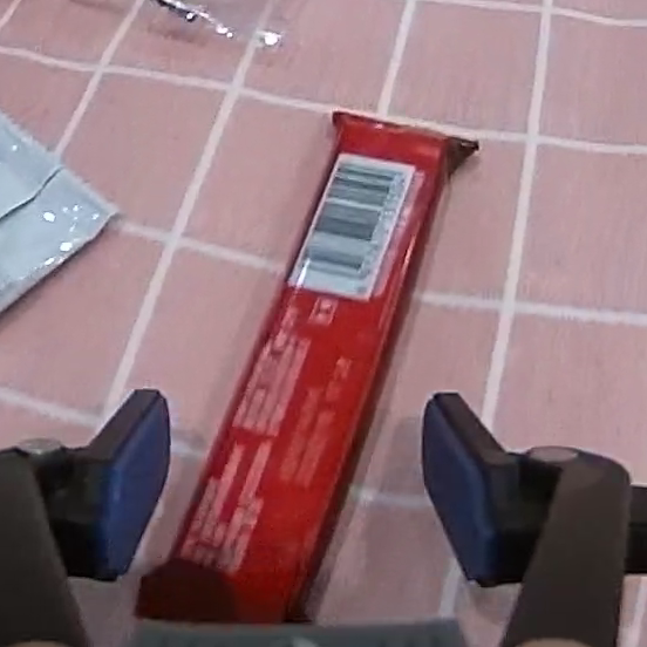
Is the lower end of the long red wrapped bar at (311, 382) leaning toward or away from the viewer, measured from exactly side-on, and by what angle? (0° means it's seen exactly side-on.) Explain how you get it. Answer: Ends: lower (215, 643); upper (403, 117)
Axis, upper to lower (right, down, forward): [-0.30, 0.86, -0.42]
Result: 23 deg toward the viewer
